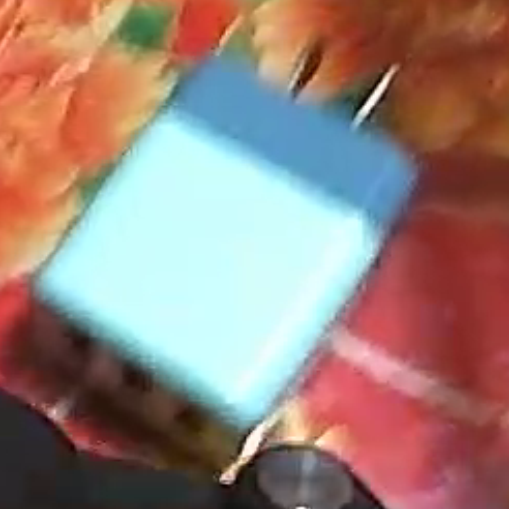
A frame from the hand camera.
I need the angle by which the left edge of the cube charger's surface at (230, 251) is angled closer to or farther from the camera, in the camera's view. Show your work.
Normal (right, down, forward): [0.05, -0.39, -0.92]
Result: 2° closer
